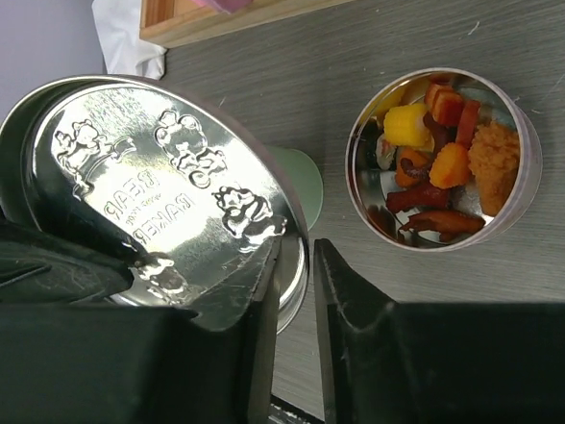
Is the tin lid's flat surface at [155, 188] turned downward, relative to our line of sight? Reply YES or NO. YES
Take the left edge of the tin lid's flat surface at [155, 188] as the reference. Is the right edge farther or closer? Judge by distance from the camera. closer
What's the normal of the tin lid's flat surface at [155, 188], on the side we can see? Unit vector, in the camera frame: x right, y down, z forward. [-0.27, 0.44, -0.85]
